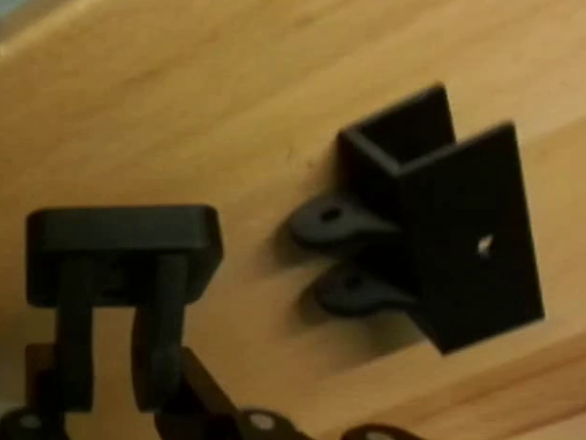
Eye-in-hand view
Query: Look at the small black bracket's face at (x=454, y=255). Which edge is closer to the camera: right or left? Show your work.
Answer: Normal (right, down, forward): x=0.39, y=0.45, z=-0.80
Result: the left edge
